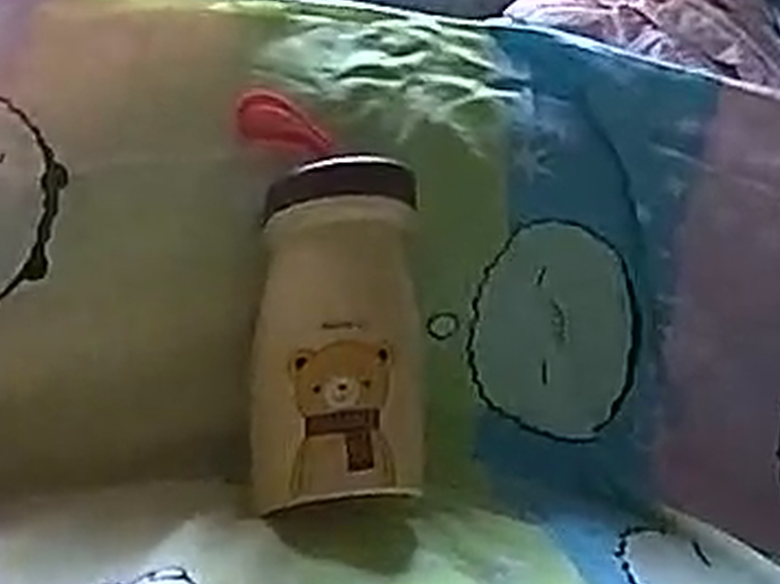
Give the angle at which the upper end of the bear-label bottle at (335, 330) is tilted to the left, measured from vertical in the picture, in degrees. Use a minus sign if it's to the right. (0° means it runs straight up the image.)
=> 0
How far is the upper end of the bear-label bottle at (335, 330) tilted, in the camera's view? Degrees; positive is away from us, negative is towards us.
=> 20
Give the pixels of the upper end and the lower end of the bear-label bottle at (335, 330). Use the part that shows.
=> (341, 152) and (339, 509)
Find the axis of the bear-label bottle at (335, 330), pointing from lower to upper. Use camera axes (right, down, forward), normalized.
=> x=-0.05, y=-0.93, z=0.36
